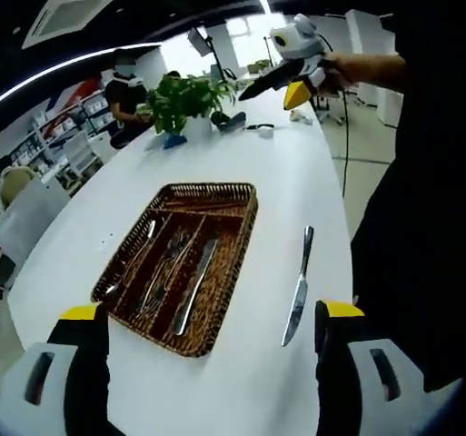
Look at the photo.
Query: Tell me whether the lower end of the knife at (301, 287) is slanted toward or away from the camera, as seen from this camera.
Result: toward the camera
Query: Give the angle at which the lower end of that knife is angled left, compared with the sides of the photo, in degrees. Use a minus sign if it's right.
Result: 11
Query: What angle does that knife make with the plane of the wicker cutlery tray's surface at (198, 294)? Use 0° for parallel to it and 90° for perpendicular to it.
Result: 0°
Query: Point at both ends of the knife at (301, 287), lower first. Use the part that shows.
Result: (286, 347) and (309, 226)
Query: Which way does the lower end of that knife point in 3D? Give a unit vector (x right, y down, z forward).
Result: [-0.30, 0.72, -0.62]
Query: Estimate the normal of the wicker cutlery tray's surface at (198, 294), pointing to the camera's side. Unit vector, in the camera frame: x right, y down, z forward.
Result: [-0.18, -0.68, -0.71]
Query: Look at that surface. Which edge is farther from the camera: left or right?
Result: the left edge
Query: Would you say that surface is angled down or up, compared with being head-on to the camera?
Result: up
